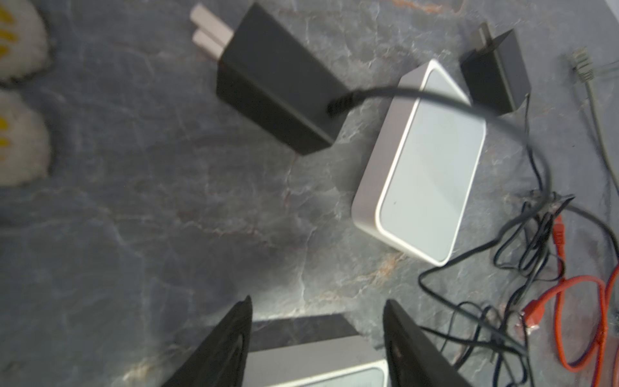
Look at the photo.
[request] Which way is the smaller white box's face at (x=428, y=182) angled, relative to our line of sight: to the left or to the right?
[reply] To the right.
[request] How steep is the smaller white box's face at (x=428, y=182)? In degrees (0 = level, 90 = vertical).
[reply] 0 degrees.
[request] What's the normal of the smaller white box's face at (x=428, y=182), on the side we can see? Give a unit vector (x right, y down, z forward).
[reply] (0.41, 0.03, -0.91)
